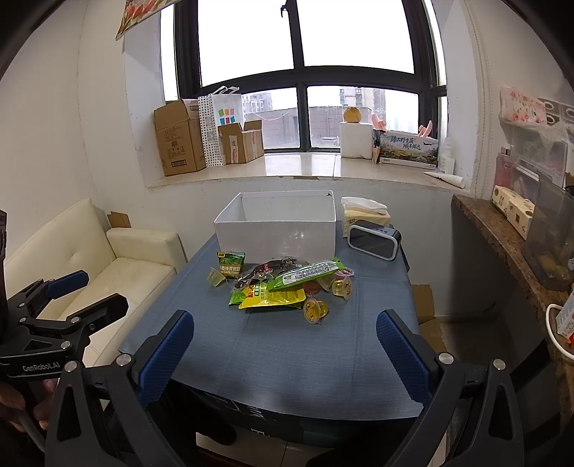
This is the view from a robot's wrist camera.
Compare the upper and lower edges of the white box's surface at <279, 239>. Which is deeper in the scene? The lower edge.
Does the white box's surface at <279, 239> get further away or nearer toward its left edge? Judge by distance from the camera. Further away.
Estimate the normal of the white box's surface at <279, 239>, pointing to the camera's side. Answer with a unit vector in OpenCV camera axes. (-0.13, 0.50, -0.86)
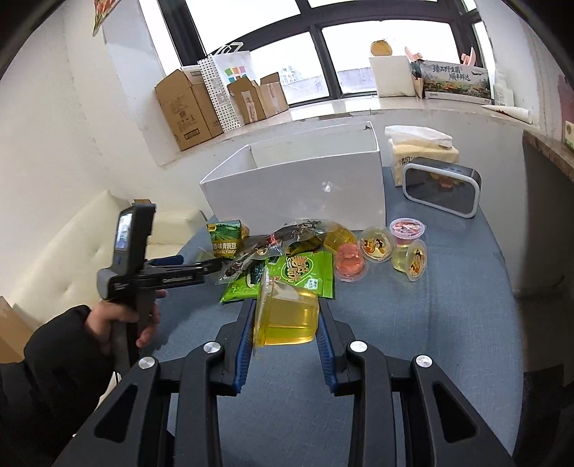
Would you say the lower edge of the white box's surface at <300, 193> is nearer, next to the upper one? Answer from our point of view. No.
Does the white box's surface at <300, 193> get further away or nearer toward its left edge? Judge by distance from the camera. Further away.
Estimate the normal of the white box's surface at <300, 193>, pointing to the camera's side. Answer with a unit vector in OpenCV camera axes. (-0.27, 0.63, -0.73)
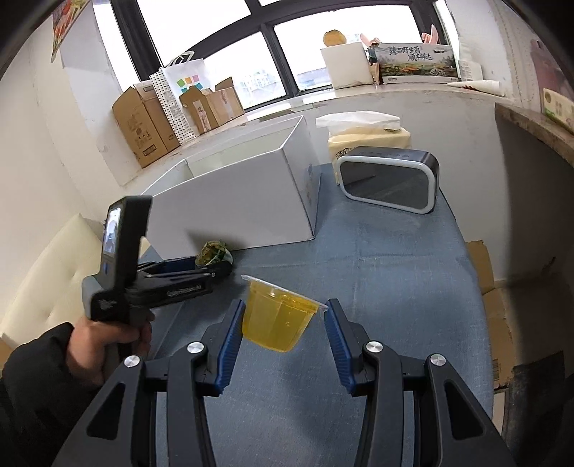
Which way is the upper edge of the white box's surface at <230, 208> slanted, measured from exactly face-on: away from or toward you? Toward me.
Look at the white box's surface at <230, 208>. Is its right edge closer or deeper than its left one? Closer.
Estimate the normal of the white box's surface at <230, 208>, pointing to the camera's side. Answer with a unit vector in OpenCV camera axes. (-0.16, 0.64, -0.75)
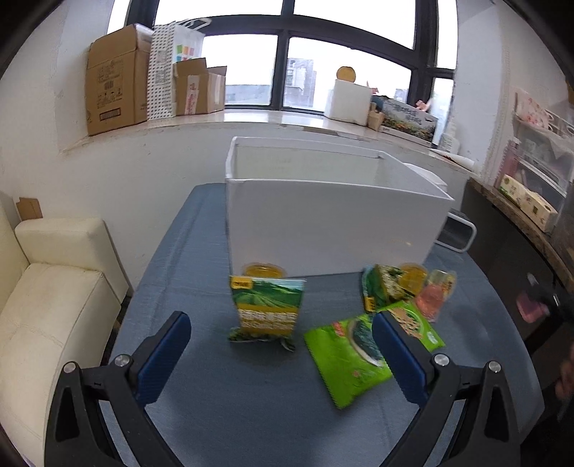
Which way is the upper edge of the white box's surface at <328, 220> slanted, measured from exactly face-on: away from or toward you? Toward me.
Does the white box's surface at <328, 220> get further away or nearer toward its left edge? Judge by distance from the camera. Nearer.
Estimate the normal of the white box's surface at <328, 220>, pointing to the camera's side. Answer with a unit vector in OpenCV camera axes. (0.18, 0.58, -0.79)
